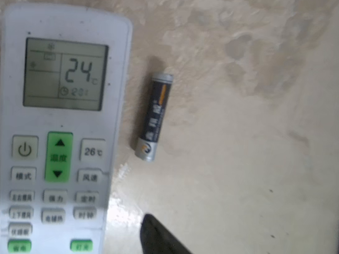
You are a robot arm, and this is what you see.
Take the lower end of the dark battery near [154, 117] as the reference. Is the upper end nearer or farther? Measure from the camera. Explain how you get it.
Ends: upper [165, 73]; lower [143, 159]
Axis, lower to upper (right, down, forward): x=0.27, y=-0.95, z=-0.18
Result: nearer
